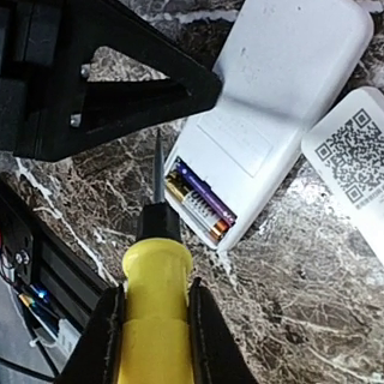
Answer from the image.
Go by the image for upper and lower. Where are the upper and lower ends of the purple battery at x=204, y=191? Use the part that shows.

x=174, y=161 and x=234, y=222

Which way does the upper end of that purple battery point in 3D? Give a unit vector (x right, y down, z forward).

(-0.66, -0.69, 0.29)

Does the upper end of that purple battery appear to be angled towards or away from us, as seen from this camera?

away from us

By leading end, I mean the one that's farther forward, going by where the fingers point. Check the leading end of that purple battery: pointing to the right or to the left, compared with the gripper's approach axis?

to the left

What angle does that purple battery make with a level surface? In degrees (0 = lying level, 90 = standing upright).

2°

